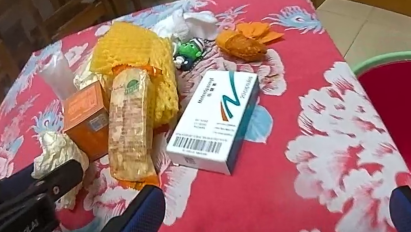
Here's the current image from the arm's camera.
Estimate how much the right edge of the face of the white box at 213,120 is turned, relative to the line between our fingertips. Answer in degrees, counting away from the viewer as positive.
-4

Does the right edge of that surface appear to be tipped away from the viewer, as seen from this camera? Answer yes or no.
no

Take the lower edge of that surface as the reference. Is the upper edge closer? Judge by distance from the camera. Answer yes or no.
no

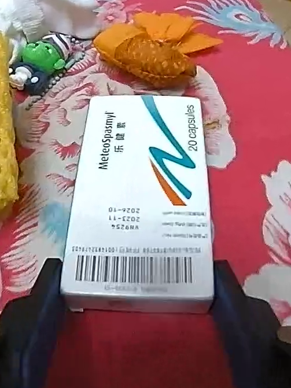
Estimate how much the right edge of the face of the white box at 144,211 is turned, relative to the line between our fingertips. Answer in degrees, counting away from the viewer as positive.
-1

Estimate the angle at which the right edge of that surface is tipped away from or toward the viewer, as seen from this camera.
0 degrees

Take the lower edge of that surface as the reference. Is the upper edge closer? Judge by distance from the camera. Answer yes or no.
no

